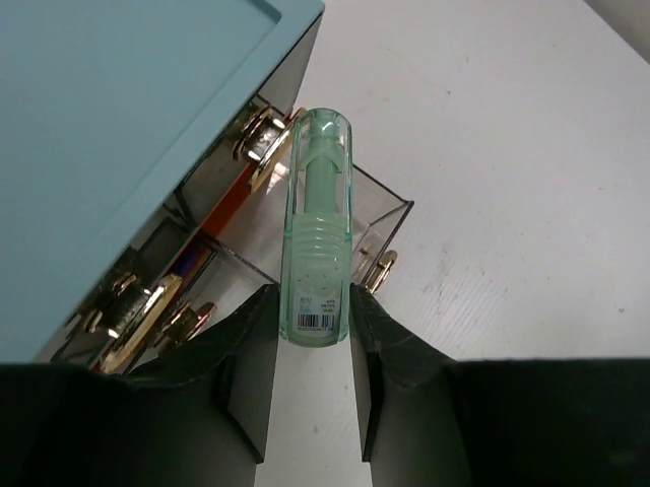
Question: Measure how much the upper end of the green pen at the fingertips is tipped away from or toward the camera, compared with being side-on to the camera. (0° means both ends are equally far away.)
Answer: 7° away

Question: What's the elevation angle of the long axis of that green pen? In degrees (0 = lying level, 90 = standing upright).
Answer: 5°

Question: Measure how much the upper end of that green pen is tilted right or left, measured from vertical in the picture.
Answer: 3° right

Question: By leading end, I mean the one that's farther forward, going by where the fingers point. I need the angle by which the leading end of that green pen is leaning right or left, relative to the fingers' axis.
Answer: 4° right

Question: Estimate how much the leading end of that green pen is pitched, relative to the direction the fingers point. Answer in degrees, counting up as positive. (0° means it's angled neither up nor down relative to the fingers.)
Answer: 36

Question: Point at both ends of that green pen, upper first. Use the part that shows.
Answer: (324, 108) and (311, 346)

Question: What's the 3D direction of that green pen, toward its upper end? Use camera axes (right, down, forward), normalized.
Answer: [0.05, -1.00, 0.07]

